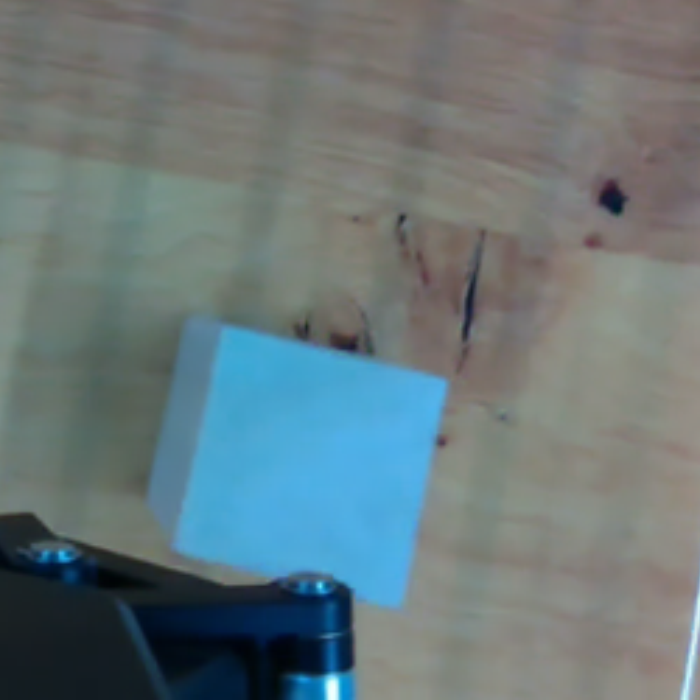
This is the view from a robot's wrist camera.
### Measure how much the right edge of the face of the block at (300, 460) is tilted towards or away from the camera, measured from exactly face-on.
away from the camera by 14°

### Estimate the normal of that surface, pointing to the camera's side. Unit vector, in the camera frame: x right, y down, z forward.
[0.28, 0.05, -0.96]

